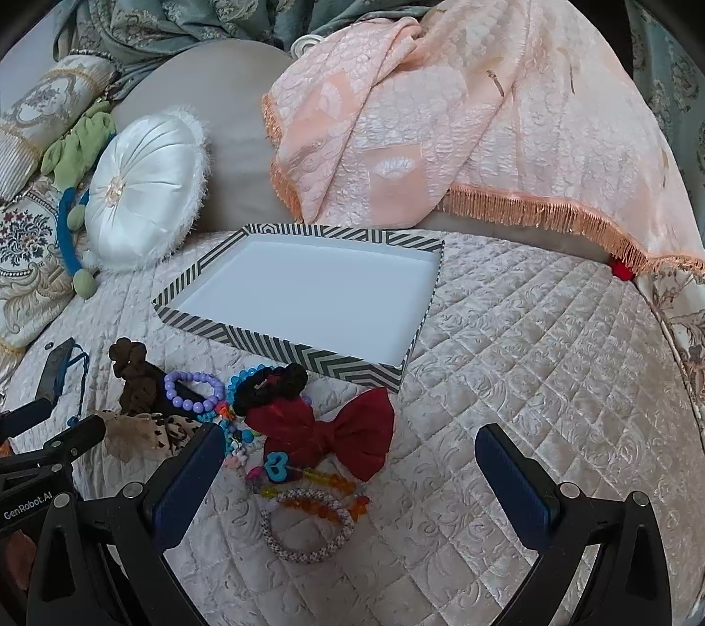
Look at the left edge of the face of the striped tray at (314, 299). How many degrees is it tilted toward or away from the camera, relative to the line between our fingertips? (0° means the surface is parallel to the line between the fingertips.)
6° away
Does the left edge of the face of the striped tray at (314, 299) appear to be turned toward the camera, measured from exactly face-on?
no
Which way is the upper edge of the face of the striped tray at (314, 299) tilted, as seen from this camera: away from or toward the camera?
away
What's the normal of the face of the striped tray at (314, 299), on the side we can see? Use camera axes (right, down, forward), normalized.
x=-0.08, y=-0.76, z=-0.64
